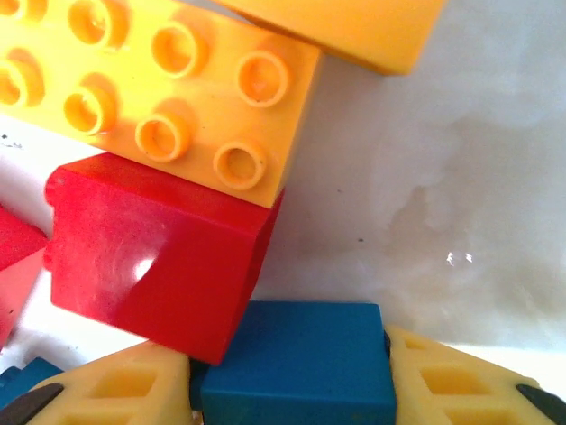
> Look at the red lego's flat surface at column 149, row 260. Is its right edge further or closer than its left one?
Closer.
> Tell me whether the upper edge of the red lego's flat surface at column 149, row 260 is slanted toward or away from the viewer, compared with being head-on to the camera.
Toward the viewer.
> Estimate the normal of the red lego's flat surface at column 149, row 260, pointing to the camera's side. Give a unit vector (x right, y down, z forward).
x=-0.16, y=0.33, z=-0.93
